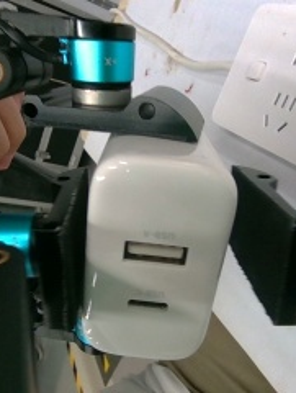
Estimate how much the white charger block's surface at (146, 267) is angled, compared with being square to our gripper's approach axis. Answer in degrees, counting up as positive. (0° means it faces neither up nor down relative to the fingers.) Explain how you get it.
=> Normal (right, down, forward): x=-0.07, y=0.40, z=-0.91
Fingers: x=-0.06, y=-0.31, z=0.95
Result: -6
